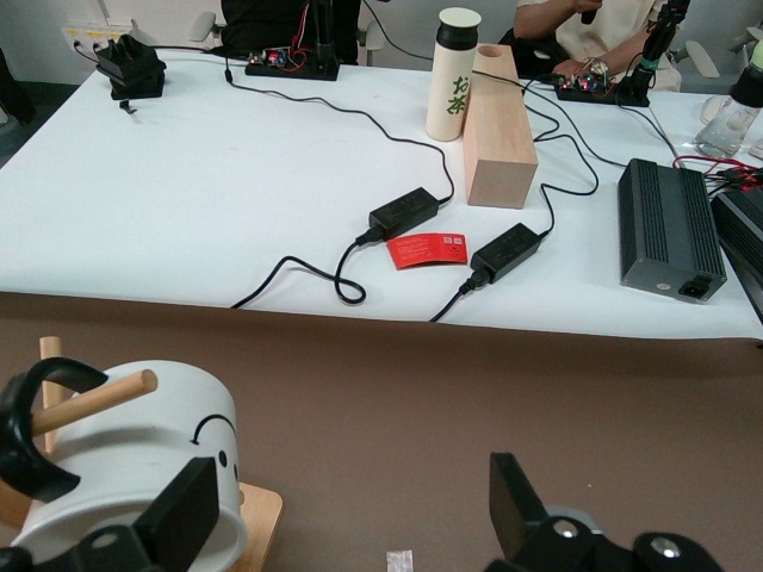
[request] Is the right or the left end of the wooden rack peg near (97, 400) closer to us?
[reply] Right.
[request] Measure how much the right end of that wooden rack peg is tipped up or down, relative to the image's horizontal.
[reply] Up by 22°.
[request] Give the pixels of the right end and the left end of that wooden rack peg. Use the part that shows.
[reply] (156, 376) and (30, 427)
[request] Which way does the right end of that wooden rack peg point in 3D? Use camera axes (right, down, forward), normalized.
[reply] [0.92, -0.37, -0.16]
